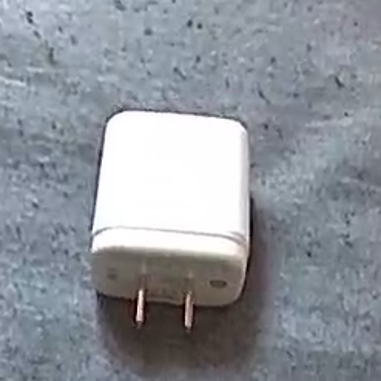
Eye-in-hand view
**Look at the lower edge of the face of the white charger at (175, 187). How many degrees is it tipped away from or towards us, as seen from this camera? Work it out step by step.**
Normal (right, down, forward): (0.06, -0.61, -0.79)
Result: towards by 38°

